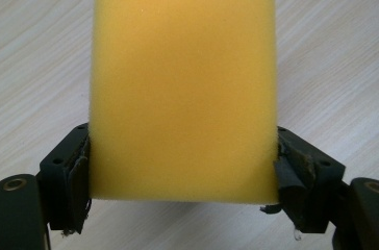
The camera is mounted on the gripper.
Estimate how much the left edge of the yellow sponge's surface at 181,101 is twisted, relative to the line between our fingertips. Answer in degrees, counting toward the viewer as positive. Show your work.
Normal (right, down, forward): (0.11, -0.06, -0.99)
Line between the fingertips: (0.99, 0.00, 0.14)
Result: -2

